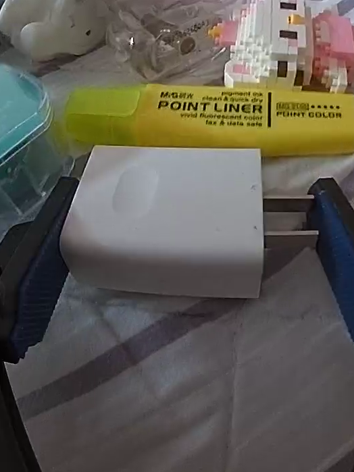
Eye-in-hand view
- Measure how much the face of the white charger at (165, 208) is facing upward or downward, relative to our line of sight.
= 36° upward
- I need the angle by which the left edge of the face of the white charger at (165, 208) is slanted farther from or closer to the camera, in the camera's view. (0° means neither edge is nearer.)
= 8° farther from the camera
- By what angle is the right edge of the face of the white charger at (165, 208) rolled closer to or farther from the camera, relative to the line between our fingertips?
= 4° closer to the camera
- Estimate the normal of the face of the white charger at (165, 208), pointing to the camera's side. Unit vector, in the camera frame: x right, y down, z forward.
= (-0.09, -0.53, -0.84)
